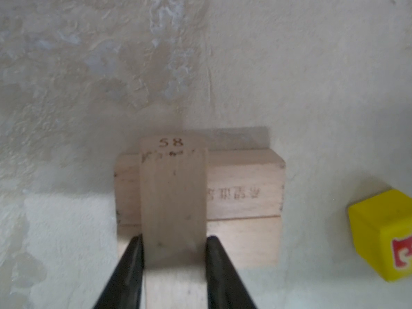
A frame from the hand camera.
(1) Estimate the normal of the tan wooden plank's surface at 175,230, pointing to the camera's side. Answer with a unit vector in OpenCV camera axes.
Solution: [0.17, 0.36, -0.92]
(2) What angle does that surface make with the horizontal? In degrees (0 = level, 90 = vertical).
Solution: 3 degrees
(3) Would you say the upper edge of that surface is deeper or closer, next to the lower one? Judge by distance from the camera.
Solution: Closer
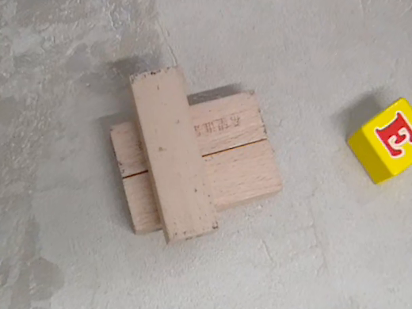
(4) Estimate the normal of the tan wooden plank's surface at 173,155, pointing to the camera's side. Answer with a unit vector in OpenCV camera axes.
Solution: [0.13, -0.30, -0.94]
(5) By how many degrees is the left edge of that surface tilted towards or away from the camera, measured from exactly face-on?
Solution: 4 degrees towards
